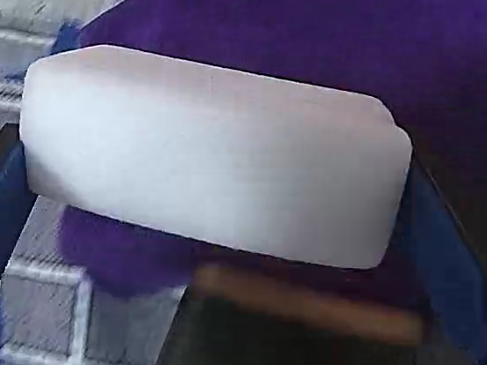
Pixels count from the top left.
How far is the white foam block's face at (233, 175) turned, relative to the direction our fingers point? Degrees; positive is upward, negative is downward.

12

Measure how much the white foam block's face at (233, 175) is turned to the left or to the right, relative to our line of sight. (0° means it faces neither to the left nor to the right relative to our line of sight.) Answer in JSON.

{"direction": "left", "degrees": 3}

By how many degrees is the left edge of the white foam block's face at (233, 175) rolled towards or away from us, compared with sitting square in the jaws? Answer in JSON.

{"direction": "away", "degrees": 6}

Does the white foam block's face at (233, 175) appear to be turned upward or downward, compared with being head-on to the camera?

down

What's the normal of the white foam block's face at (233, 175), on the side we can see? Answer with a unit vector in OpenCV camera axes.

(-0.03, 0.40, -0.92)

